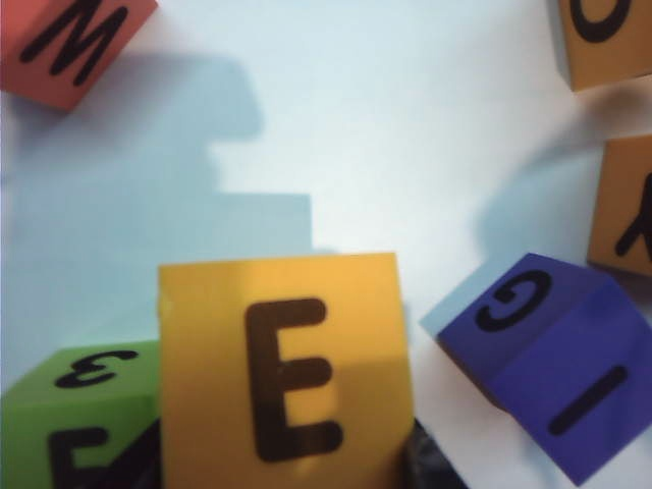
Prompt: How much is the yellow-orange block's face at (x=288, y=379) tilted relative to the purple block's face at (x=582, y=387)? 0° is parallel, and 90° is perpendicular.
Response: 22°

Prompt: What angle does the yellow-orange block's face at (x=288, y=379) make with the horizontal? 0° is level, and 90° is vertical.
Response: 22°

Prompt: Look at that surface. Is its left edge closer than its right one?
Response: Yes

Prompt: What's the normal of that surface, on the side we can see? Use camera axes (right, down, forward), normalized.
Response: x=0.22, y=-0.22, z=-0.95

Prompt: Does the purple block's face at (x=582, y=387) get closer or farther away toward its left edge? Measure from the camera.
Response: Closer

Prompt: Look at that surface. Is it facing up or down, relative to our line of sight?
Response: Down

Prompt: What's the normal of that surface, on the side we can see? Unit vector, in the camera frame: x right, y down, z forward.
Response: x=0.07, y=0.13, z=-0.99

